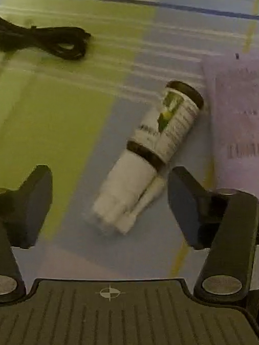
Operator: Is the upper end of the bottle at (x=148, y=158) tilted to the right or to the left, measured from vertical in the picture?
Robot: to the right
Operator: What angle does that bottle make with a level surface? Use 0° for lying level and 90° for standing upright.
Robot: 7°
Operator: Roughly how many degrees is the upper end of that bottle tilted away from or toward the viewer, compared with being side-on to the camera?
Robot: 3° away from the viewer
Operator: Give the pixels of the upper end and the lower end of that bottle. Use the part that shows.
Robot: (x=190, y=85) and (x=104, y=229)
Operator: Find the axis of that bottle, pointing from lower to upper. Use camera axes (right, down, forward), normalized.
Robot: (0.52, -0.86, 0.00)
